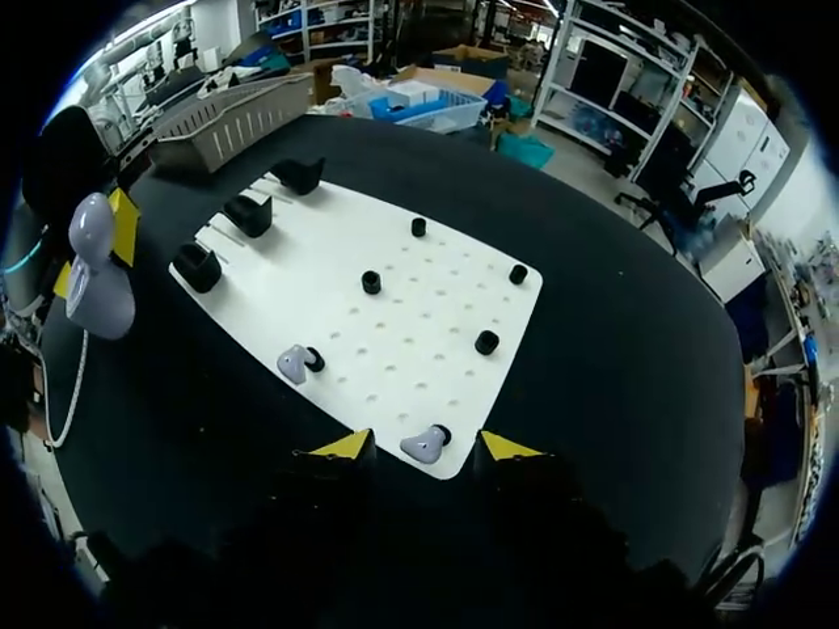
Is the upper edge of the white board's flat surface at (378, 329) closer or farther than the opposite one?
farther

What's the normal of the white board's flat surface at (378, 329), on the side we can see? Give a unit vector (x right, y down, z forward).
x=0.06, y=-0.47, z=-0.88

